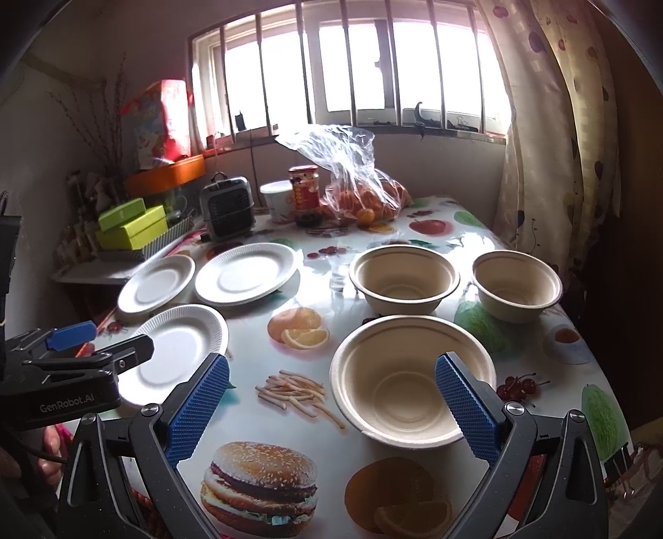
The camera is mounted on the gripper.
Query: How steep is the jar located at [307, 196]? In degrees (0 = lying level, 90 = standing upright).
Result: 89°.
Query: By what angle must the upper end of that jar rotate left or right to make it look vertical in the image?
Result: Turn it right by 7°.
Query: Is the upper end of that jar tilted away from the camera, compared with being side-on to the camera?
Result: Nope.
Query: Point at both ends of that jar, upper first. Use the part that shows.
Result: [303, 165] and [310, 226]
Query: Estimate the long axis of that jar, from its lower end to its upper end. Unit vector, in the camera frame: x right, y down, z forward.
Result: x=-0.08, y=-0.86, z=-0.50
